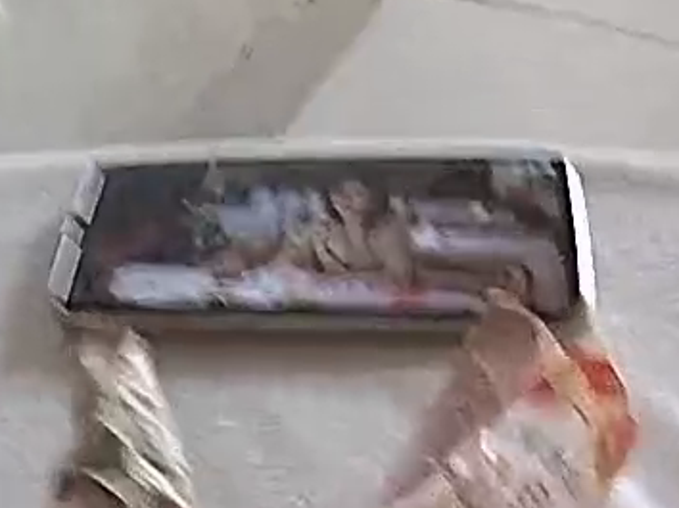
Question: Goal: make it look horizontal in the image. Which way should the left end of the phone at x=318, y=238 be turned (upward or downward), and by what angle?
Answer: turn it up by 2 degrees

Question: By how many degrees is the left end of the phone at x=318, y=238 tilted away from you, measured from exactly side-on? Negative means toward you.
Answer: 7

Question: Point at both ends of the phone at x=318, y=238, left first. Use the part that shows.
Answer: x=47, y=252 and x=587, y=235

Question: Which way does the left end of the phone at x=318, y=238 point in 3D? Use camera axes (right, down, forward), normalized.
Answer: [-0.99, 0.05, 0.10]

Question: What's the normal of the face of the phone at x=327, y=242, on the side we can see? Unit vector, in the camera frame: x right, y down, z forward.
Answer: [-0.10, -0.72, -0.68]

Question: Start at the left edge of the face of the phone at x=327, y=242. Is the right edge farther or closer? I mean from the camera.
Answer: closer

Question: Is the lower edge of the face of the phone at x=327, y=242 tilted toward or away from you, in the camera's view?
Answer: toward

